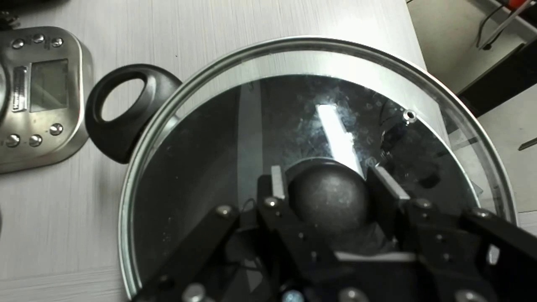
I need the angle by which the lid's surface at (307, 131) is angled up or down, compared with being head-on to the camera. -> up by 18°
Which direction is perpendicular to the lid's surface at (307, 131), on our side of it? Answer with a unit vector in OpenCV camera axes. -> (-0.03, -0.24, -0.97)
